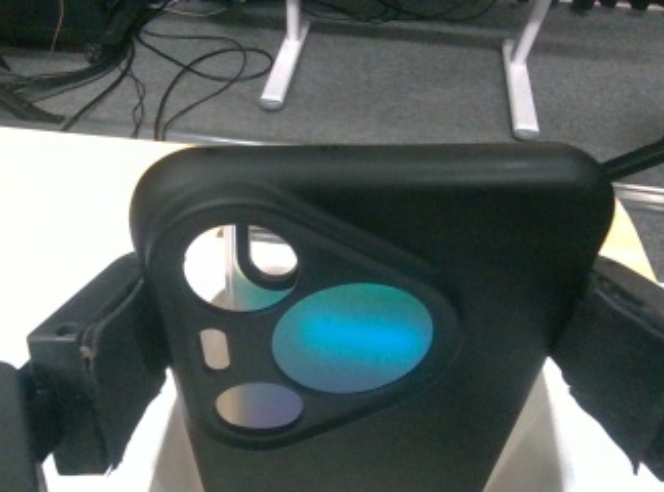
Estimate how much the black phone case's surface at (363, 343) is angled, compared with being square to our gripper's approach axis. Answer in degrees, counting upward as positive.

-12

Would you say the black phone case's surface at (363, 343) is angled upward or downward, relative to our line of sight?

Down.

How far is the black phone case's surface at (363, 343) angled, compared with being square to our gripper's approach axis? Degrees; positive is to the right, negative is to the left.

1

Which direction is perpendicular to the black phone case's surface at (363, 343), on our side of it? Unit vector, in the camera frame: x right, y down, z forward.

x=0.05, y=0.49, z=-0.87

